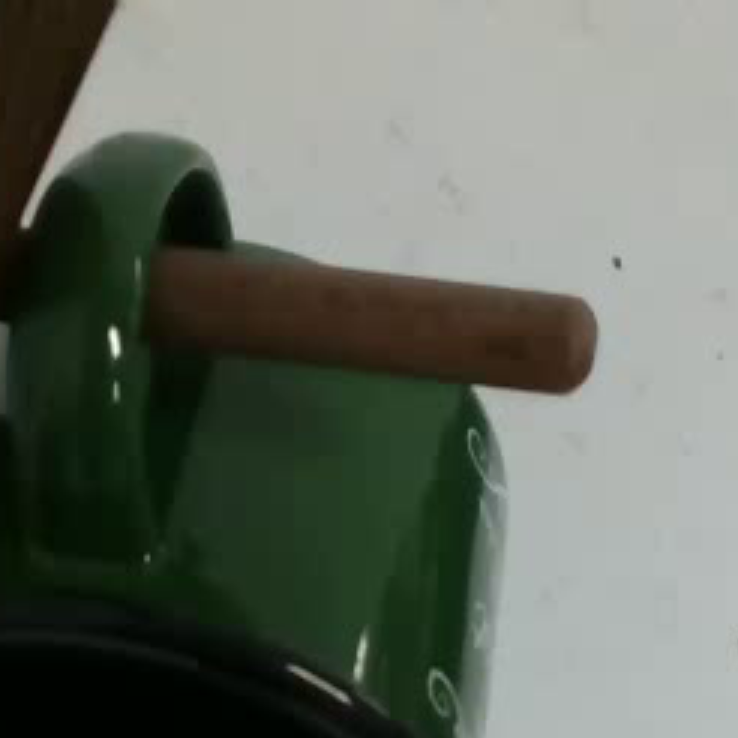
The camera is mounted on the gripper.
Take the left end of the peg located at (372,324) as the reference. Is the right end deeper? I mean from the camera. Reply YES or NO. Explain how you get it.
Ends: right (595,355); left (151,293)
Axis, left to right (right, down, forward): [0.95, 0.14, -0.27]
Result: NO
